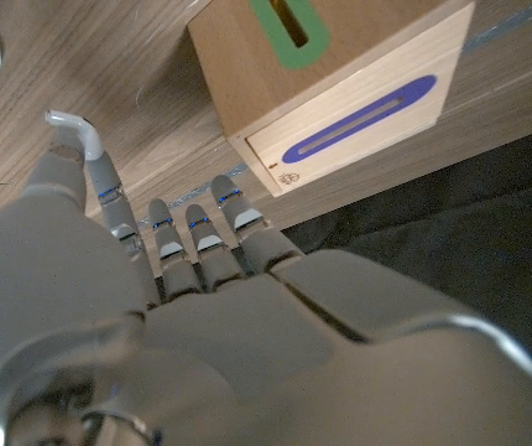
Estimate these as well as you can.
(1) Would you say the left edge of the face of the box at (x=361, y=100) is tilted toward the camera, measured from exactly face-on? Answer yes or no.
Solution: yes
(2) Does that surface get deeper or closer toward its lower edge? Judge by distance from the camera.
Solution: deeper
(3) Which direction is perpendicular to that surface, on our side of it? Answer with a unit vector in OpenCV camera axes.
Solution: [0.32, 0.89, -0.33]
